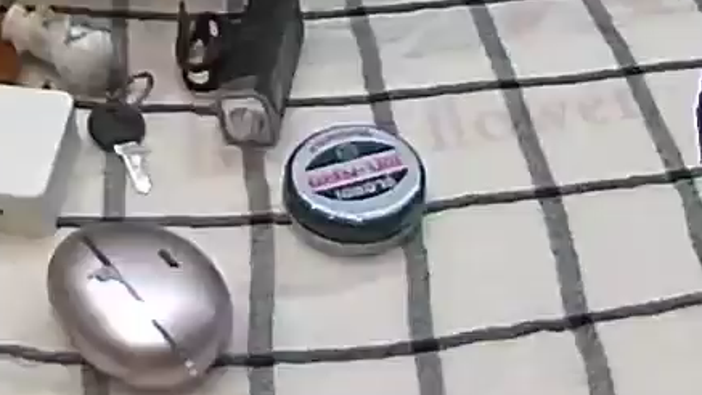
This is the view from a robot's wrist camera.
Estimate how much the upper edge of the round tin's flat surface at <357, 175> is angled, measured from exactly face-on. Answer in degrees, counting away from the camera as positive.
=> 41
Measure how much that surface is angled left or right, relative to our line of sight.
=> right by 4 degrees
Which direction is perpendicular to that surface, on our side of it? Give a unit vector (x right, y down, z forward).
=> [0.05, -0.64, -0.77]
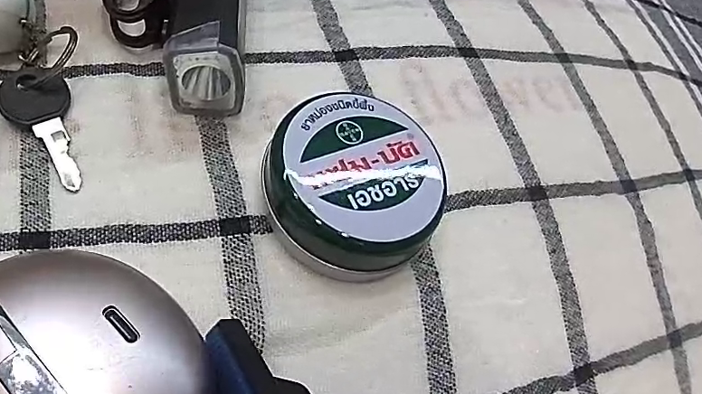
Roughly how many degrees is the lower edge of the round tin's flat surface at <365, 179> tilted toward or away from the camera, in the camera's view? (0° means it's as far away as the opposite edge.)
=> toward by 34 degrees
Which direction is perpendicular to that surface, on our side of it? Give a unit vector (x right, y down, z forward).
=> [0.30, -0.50, -0.81]
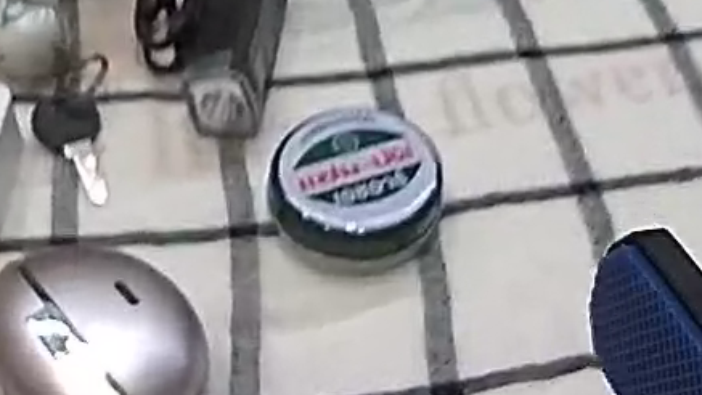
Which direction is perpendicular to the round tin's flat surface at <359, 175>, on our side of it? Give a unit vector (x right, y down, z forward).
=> [0.04, -0.62, -0.78]
